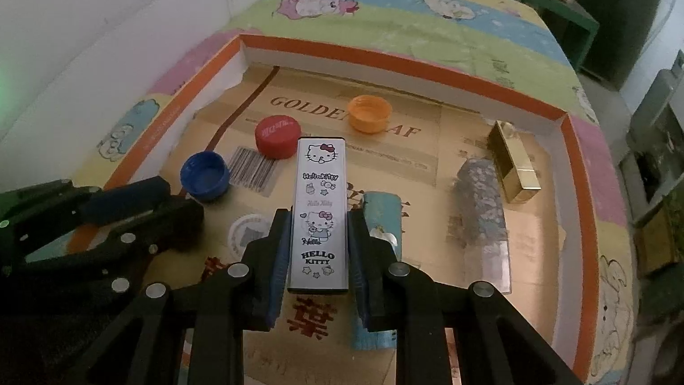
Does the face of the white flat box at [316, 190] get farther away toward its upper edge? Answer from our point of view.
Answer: yes
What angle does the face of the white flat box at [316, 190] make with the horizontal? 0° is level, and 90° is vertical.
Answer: 5°
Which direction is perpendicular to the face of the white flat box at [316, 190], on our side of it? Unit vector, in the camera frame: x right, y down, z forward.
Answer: (0.07, -0.44, -0.90)
